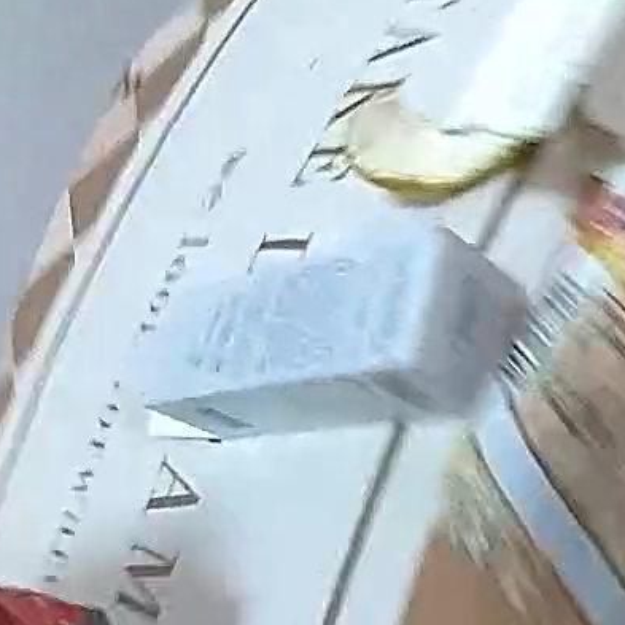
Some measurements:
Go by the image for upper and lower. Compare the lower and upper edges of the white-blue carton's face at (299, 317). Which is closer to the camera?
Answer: lower
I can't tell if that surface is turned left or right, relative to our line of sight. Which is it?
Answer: left
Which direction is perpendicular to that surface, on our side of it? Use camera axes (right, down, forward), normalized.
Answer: [-0.67, -0.43, -0.60]
